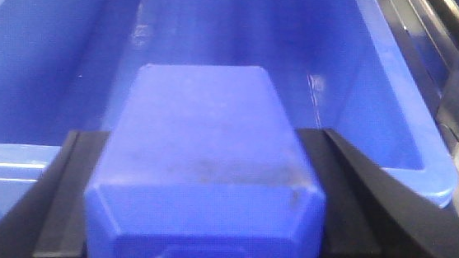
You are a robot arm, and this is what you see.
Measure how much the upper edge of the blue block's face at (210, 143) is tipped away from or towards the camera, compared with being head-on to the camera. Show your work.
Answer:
Normal (right, down, forward): x=0.05, y=-0.83, z=-0.56
Result: 54° away
